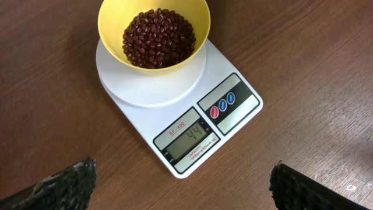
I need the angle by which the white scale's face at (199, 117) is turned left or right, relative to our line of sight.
8° right
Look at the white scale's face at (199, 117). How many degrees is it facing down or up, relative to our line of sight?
5° up
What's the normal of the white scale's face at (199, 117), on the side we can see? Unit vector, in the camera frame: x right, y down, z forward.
[0.07, -0.14, -0.99]
